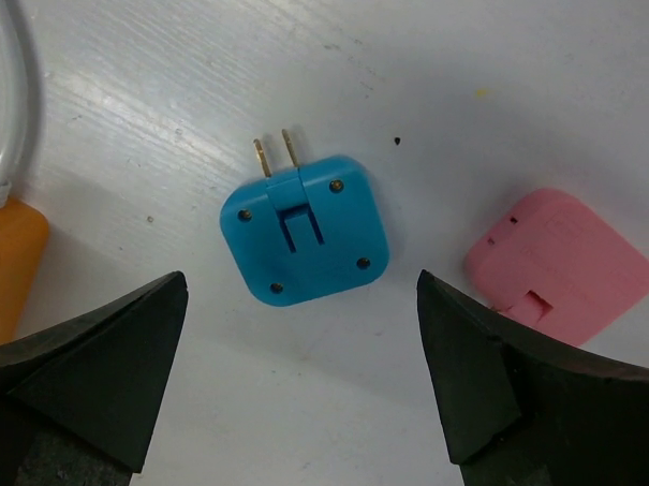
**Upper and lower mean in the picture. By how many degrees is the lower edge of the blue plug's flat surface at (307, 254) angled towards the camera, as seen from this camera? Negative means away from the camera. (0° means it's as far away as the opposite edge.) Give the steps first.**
Normal (right, down, forward): x=-0.03, y=0.41, z=-0.91
Result: -26

